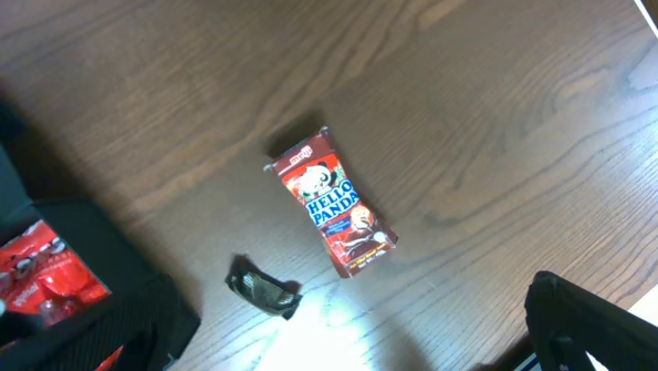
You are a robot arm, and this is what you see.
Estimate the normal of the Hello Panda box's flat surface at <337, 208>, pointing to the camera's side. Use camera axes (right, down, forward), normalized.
[0.01, 0.13, -0.99]
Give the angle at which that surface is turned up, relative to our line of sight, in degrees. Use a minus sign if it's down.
-11
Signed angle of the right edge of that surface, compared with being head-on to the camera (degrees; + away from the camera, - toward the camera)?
2
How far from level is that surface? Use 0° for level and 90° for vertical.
7 degrees
